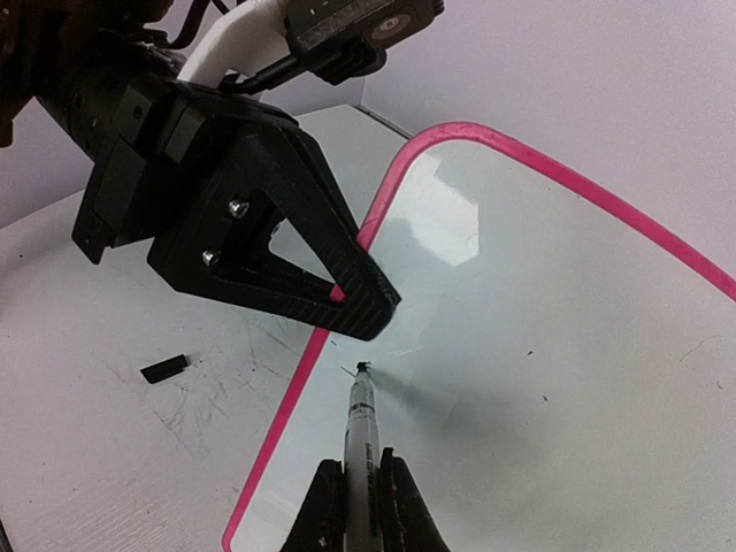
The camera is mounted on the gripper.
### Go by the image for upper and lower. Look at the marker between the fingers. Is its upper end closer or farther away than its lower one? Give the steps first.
Ends: upper (361, 362); lower (362, 551)
Axis, lower to upper (right, down, forward): x=-0.02, y=-0.23, z=0.97
Result: Farther away

